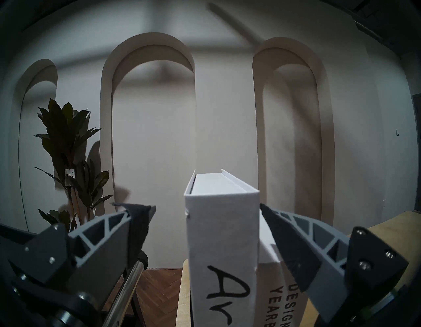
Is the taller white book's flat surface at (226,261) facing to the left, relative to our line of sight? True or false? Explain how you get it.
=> Normal (right, down, forward): x=0.07, y=0.05, z=-1.00
Result: false
